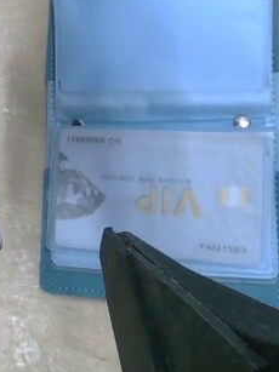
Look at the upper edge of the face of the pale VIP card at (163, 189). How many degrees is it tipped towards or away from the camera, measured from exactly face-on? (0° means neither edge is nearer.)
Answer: 1 degree away
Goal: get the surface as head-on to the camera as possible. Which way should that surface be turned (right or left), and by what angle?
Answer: turn it 5 degrees right
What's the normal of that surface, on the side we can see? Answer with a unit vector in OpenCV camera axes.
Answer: x=-0.12, y=-0.02, z=-0.99
